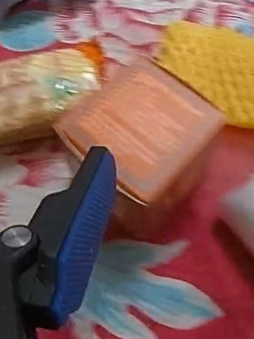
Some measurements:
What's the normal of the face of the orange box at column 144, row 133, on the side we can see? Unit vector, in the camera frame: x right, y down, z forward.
(-0.03, -0.39, -0.92)
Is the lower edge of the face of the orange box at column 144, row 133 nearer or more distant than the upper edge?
Nearer
